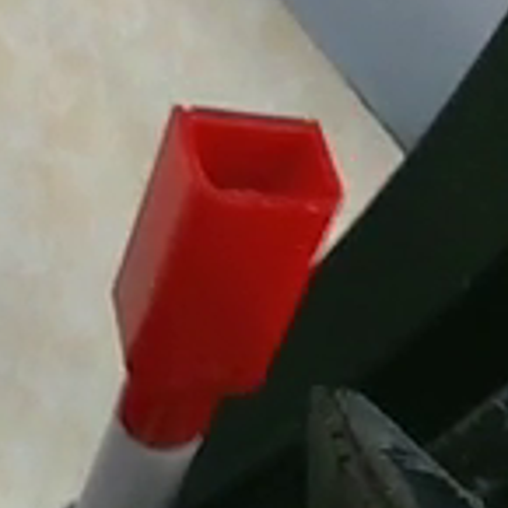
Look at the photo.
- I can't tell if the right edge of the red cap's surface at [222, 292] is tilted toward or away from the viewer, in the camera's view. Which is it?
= away
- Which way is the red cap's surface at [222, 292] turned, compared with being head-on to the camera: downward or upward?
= down
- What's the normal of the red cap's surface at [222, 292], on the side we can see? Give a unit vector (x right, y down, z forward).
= [0.19, 0.67, -0.71]
